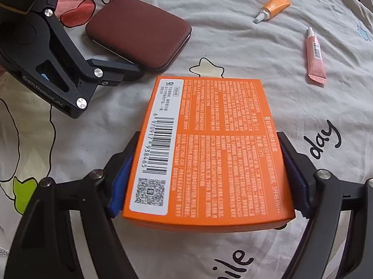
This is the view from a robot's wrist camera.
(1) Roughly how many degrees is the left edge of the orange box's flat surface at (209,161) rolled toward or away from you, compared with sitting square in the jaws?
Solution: toward by 3 degrees
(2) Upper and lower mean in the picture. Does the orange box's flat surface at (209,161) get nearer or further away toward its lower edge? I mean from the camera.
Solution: nearer
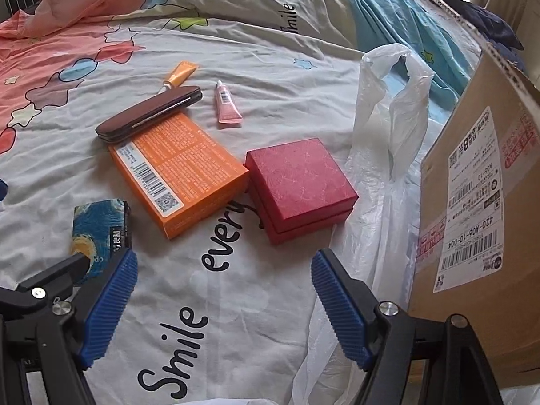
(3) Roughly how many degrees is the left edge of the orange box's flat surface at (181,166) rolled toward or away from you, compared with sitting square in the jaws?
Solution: 0 degrees
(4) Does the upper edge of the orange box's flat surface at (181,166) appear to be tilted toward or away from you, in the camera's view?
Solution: away
